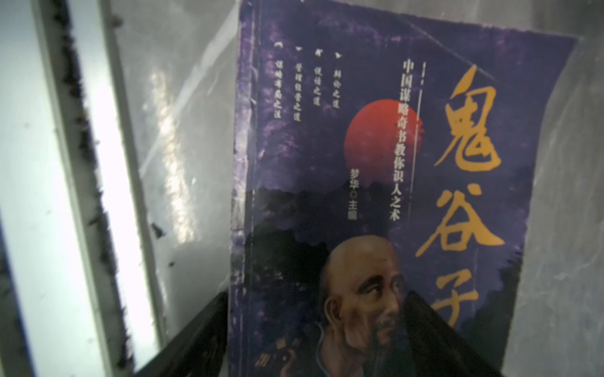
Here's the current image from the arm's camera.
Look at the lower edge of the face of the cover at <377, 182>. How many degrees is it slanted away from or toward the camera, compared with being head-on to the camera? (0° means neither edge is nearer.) 6 degrees away
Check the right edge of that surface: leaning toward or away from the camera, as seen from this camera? Away
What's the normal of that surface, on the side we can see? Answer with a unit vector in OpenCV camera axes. [0.17, 0.12, -0.98]
